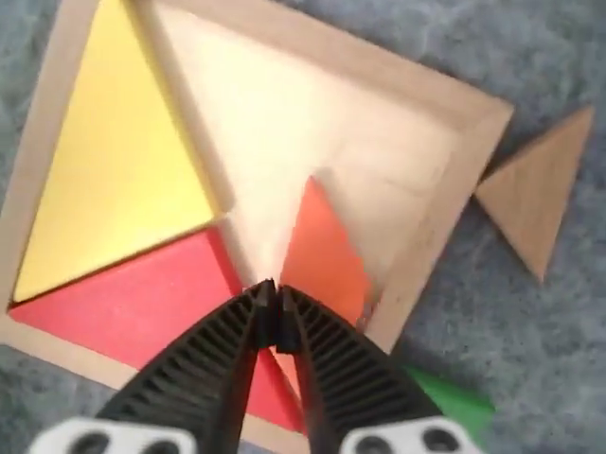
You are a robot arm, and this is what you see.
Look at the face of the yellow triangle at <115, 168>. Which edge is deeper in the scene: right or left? Left.
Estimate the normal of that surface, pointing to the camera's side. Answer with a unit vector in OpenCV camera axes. x=-0.15, y=0.17, z=-0.97
